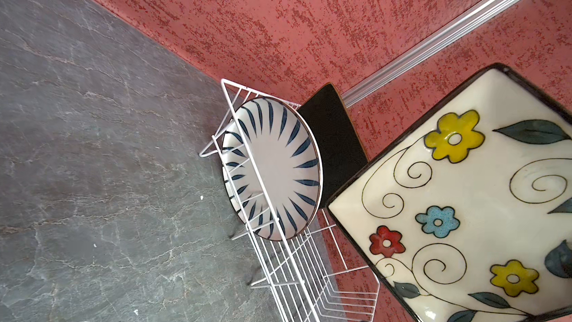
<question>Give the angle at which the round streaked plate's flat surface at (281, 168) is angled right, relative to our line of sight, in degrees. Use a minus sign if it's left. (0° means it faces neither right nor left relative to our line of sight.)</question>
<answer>-43</answer>
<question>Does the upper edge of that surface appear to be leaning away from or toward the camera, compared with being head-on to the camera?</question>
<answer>toward</answer>
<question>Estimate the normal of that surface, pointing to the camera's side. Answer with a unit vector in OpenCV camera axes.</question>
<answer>(-0.65, 0.14, -0.74)</answer>
